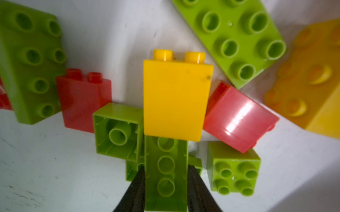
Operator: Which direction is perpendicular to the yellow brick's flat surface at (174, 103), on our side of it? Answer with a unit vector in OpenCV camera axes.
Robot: [-0.10, 0.35, -0.93]
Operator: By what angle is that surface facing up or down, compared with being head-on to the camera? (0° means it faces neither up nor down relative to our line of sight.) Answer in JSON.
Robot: {"direction": "down", "degrees": 20}
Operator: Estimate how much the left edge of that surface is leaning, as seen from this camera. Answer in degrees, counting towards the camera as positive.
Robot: -4
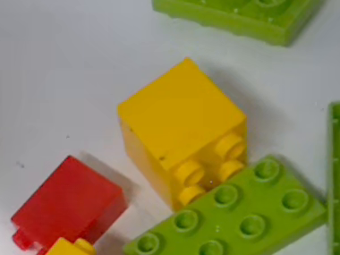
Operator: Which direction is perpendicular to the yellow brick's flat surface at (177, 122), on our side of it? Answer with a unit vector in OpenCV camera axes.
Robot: [-0.13, -0.58, -0.80]
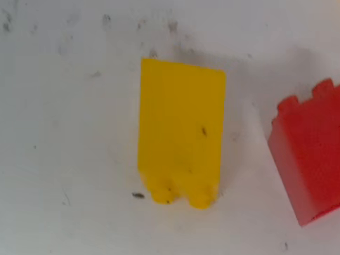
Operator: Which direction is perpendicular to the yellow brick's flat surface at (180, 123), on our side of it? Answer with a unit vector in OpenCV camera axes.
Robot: [-0.08, -0.32, -0.94]
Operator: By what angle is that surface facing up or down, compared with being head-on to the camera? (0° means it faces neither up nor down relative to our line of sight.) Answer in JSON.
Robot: {"direction": "up", "degrees": 19}
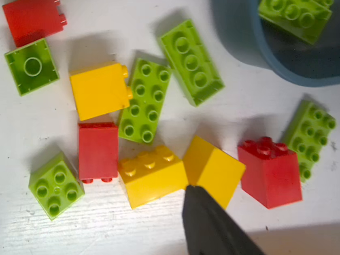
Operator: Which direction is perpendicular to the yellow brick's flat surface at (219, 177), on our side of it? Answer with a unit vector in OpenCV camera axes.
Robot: [0.40, 0.26, -0.88]
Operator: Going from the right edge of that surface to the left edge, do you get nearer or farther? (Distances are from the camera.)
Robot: nearer
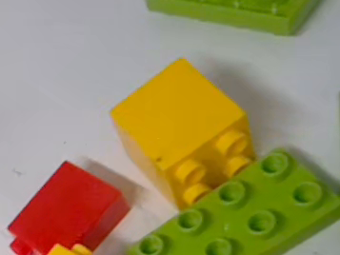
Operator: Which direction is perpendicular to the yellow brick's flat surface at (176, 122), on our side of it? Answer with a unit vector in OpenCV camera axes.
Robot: [-0.22, -0.56, -0.80]
